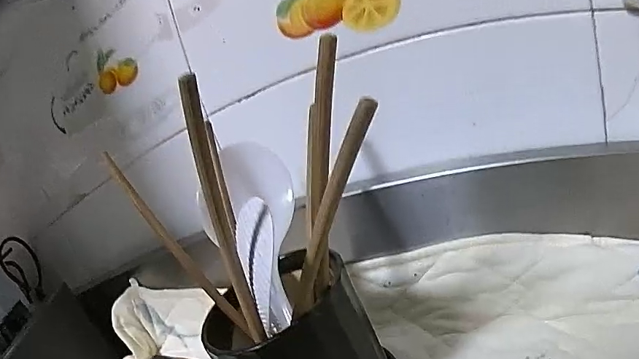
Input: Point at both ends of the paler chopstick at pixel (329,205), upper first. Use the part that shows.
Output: (369,97) and (299,316)
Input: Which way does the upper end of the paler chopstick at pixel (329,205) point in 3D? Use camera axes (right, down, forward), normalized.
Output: (0.24, -0.84, -0.48)
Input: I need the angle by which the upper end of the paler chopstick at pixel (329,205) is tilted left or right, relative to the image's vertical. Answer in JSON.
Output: {"direction": "right", "degrees": 18}
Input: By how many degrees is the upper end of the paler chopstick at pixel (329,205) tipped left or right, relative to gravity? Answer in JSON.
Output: {"direction": "right", "degrees": 35}
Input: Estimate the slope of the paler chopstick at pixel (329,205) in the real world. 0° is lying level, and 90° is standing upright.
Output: 51 deg.
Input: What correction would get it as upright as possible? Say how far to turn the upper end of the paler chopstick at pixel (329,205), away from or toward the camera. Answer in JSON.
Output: {"turn": "away", "degrees": 22}
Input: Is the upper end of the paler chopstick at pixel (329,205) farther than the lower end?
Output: No.
